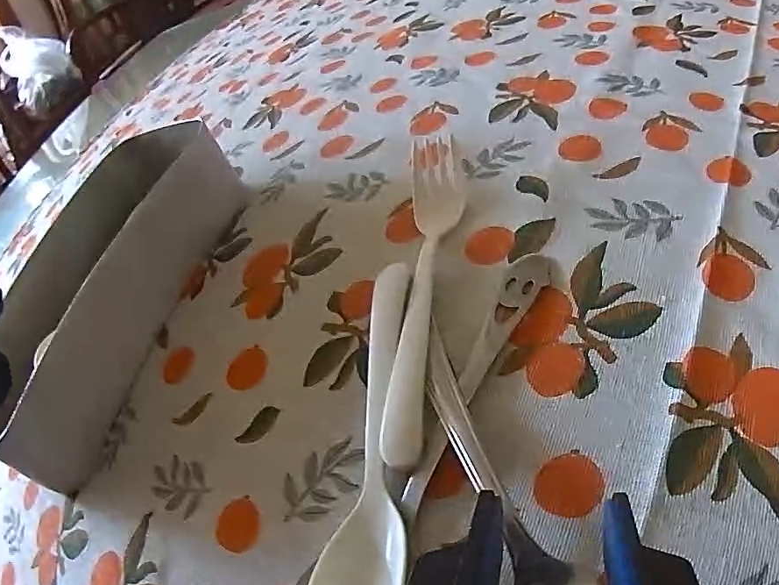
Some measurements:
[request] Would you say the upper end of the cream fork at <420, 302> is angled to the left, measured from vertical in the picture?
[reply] No.
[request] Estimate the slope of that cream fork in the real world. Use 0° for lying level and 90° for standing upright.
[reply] 6 degrees.
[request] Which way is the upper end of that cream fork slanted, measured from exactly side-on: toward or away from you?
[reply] Away.
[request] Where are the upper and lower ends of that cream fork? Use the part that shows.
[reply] <452, 136> and <398, 470>
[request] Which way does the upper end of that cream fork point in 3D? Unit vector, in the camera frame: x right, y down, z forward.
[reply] [0.15, -0.71, 0.69]
